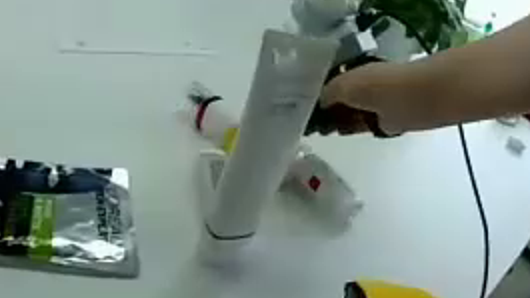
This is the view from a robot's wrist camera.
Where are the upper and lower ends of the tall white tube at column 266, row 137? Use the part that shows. column 305, row 29 and column 221, row 242
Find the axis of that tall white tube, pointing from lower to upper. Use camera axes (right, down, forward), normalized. (0.33, -0.82, -0.47)
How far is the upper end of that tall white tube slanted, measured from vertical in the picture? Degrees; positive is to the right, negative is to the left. 21
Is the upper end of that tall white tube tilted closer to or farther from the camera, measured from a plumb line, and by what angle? 1° farther.
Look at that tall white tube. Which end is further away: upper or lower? Lower.
